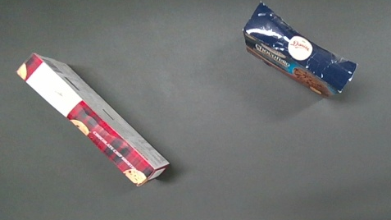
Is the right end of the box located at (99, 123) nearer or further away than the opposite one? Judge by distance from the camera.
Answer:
Nearer
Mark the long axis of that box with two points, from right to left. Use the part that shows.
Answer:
(155, 178) and (30, 55)
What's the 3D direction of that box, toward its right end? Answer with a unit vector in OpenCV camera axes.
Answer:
x=0.69, y=0.69, z=-0.22
